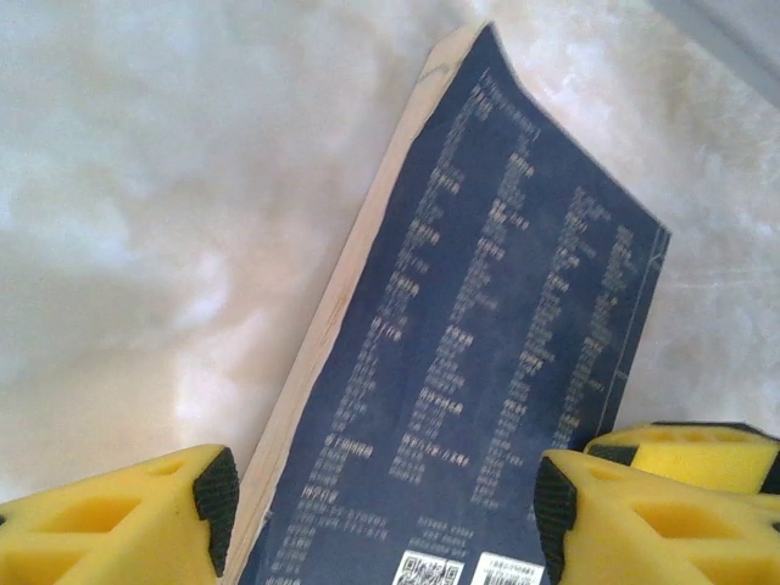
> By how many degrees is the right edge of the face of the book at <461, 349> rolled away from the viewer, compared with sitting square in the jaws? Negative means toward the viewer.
31
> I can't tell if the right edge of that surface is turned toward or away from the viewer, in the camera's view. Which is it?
away
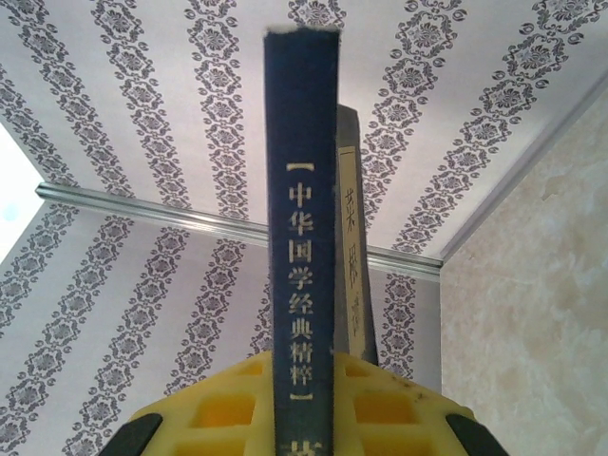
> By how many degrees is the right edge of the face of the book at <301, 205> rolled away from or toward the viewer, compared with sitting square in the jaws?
3° toward
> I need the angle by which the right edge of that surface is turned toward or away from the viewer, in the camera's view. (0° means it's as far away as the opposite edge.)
4° toward
